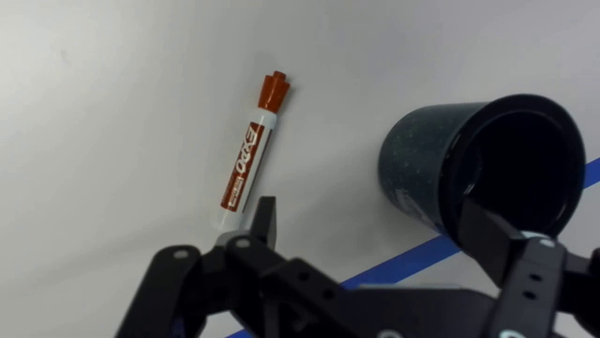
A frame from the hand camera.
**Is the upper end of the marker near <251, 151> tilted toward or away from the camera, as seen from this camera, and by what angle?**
2° away

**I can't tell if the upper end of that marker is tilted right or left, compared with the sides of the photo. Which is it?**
right

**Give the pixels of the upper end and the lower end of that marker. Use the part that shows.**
<280, 71> and <223, 231>

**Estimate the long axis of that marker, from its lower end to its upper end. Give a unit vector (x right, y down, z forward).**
[0.33, -0.94, 0.03]

